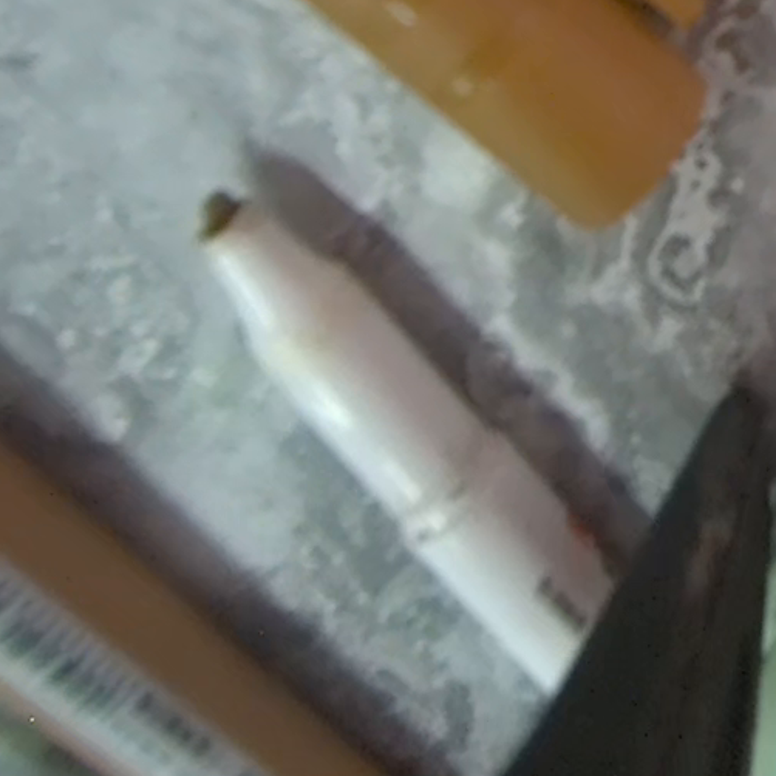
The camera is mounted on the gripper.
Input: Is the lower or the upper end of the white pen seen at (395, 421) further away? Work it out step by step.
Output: Ends: upper (206, 201); lower (587, 645)
Axis, lower to upper (right, down, forward): (-0.63, -0.68, -0.38)
Result: Lower.
